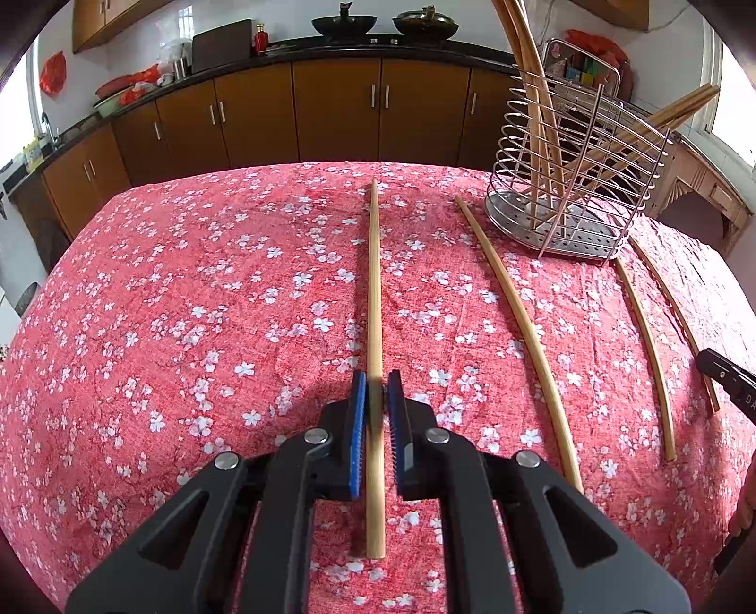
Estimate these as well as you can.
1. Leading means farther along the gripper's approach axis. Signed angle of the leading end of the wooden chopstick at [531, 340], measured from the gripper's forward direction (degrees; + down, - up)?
-36
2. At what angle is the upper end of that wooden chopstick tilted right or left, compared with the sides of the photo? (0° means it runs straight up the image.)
22 degrees left
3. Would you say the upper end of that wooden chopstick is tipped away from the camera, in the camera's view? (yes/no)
yes
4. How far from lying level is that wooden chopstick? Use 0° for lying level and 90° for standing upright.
1 degree
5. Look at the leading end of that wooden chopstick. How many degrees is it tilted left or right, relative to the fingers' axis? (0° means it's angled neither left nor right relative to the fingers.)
6 degrees left
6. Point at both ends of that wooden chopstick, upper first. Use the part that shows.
[457, 195] and [577, 493]
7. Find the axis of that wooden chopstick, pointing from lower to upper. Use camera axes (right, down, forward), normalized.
x=-0.09, y=-0.78, z=0.62
